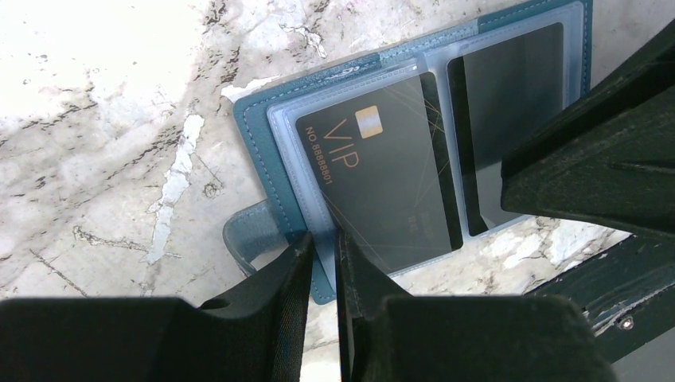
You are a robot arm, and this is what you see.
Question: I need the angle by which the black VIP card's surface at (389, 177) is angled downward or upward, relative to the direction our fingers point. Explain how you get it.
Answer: Normal (right, down, forward): [0.26, 0.37, -0.89]
Fingers: [0.00, -0.76, 0.65]
Result: 27° upward

